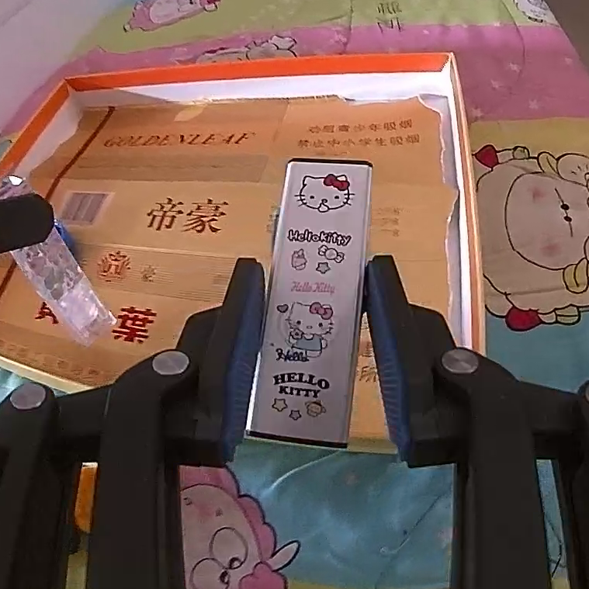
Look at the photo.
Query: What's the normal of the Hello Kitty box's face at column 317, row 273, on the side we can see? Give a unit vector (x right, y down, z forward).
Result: [-0.12, -0.29, -0.95]
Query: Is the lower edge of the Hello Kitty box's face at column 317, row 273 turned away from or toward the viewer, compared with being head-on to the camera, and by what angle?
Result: toward by 19°
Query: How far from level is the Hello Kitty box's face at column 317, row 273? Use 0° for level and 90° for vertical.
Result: 15°
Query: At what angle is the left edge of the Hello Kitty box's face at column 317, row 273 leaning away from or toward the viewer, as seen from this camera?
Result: away by 4°
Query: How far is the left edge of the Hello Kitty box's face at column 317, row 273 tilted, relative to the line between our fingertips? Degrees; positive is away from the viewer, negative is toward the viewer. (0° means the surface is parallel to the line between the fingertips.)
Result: 4
